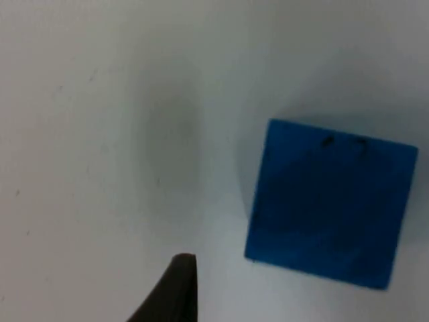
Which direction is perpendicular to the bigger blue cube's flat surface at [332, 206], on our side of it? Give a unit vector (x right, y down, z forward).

(-0.15, 0.01, -0.99)

